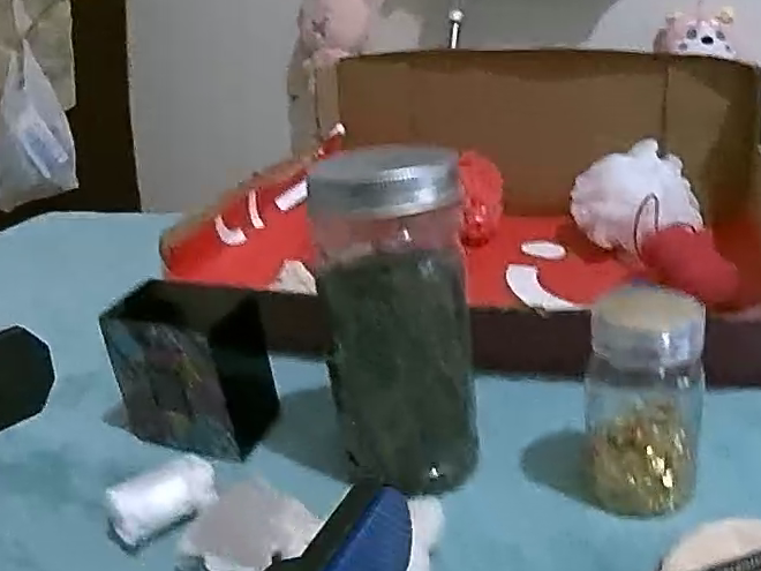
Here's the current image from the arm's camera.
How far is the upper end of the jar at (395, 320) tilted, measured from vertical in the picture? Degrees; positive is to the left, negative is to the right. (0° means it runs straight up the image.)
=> 8
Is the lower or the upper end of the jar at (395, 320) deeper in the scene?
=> the lower end
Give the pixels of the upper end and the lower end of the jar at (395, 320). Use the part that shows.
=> (378, 146) and (424, 494)
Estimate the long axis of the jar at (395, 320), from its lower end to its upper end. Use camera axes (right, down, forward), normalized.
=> x=-0.12, y=-0.93, z=-0.35
